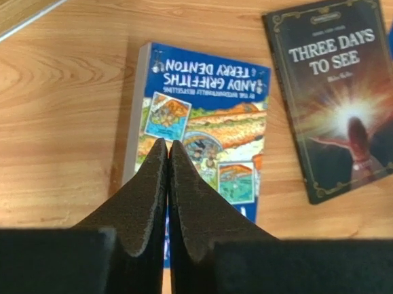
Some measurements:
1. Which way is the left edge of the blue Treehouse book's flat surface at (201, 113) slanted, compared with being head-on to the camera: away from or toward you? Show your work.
Normal (right, down, forward): x=0.44, y=0.06, z=-0.89
Result: Toward me
